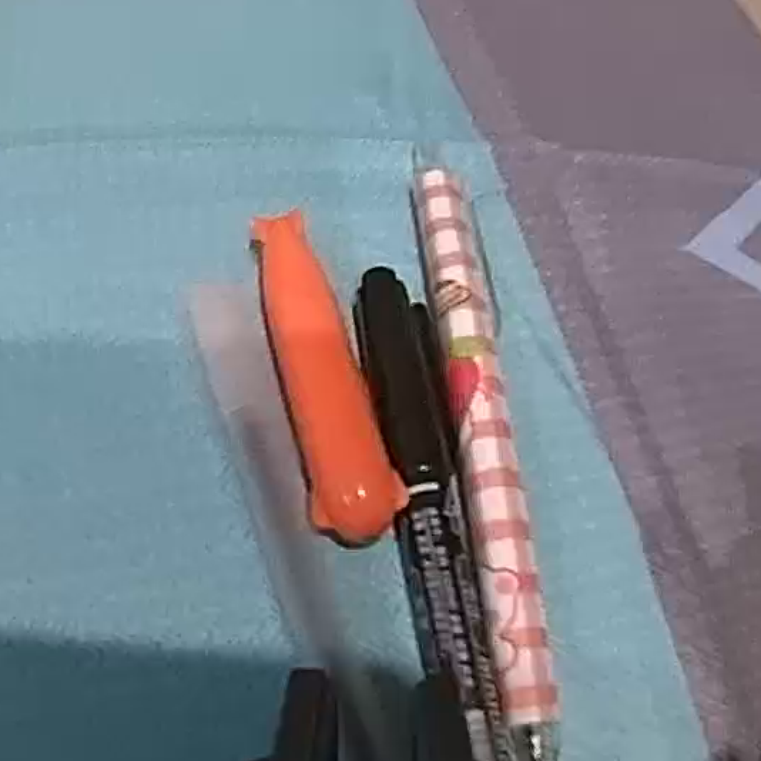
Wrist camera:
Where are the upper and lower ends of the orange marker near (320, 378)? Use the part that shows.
(272, 214) and (370, 542)

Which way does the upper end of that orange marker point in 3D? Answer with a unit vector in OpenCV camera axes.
[-0.28, -0.85, 0.44]

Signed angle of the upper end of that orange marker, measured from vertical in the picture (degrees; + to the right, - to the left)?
-17

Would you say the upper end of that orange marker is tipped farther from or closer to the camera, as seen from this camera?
farther from the camera

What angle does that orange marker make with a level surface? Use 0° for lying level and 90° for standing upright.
2 degrees

